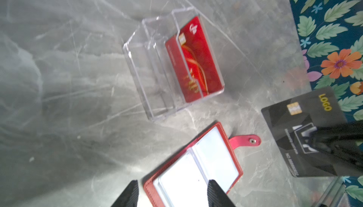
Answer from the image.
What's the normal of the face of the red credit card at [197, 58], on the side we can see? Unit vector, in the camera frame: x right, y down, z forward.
x=-0.56, y=0.22, z=-0.80

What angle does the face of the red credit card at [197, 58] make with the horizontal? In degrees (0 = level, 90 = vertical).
69°

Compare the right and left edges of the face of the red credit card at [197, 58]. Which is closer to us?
Right

